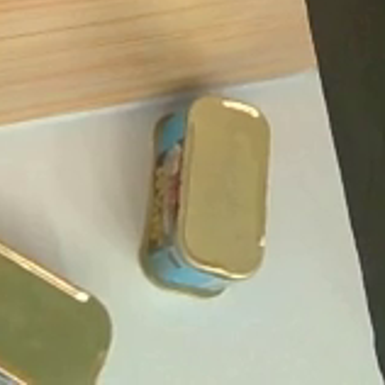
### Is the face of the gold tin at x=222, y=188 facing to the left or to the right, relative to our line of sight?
right

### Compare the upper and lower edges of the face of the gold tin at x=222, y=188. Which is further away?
upper

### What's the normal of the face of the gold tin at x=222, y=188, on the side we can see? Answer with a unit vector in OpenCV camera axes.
[0.36, -0.24, -0.90]

